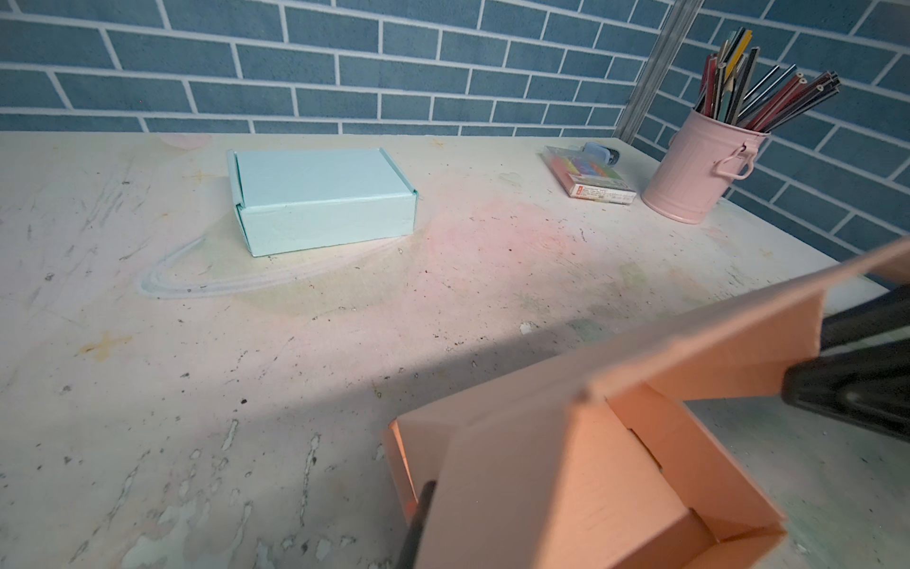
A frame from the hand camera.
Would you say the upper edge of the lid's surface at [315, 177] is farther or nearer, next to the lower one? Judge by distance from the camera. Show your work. Normal (right, down, forward): (0.18, -0.75, -0.63)
Result: farther
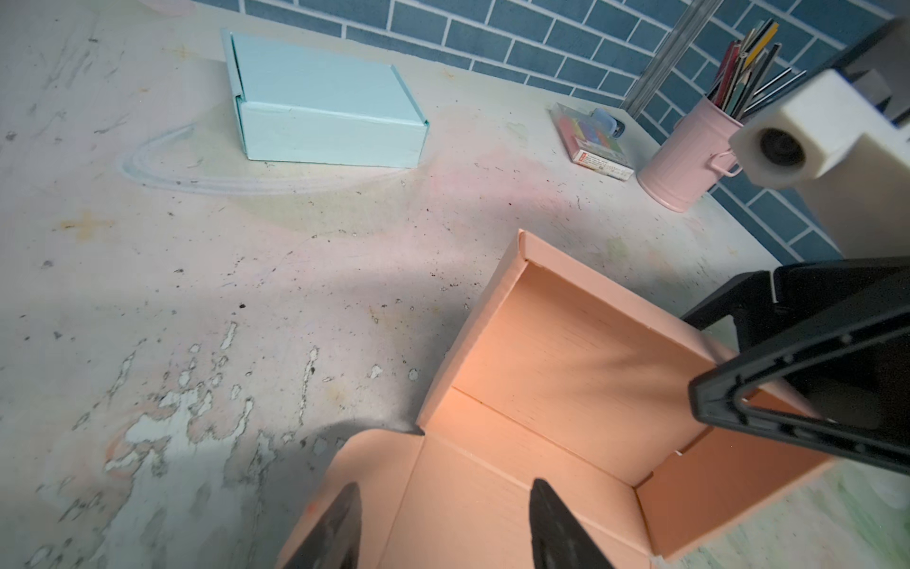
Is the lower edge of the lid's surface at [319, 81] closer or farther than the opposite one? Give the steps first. Normal (right, down, forward): (0.35, -0.61, -0.71)
Result: closer
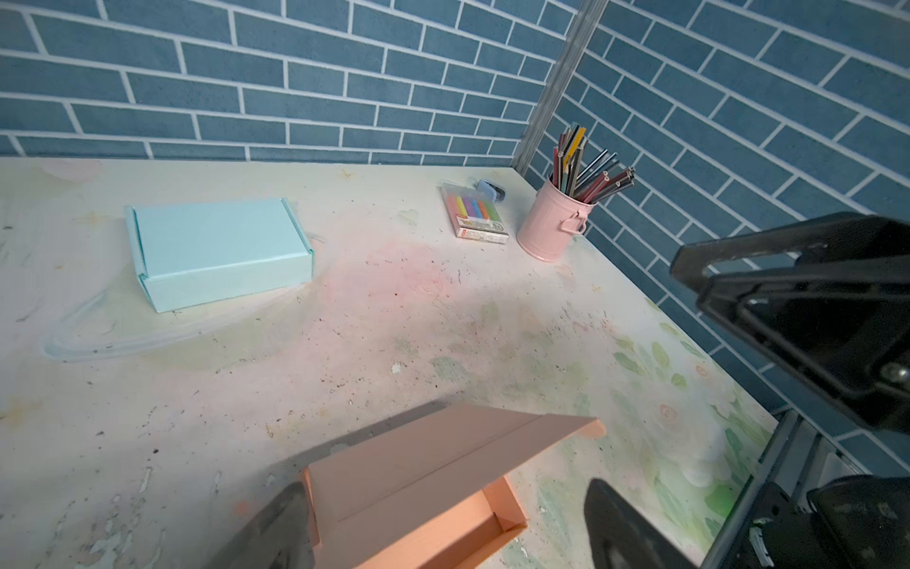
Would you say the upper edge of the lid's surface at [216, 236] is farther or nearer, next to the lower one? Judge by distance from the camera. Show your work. Normal (right, down, forward): (0.33, -0.70, -0.64)
Result: farther
